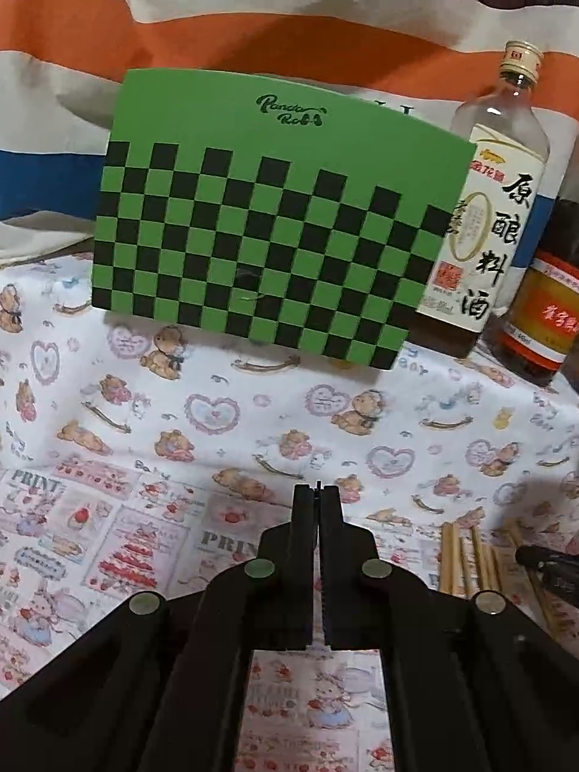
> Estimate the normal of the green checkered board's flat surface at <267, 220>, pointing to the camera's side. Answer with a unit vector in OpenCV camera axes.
x=-0.03, y=0.54, z=-0.84
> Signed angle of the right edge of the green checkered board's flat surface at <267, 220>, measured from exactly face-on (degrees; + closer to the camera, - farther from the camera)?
5
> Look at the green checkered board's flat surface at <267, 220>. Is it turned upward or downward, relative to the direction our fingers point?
down
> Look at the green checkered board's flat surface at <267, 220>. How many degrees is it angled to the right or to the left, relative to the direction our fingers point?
0 degrees
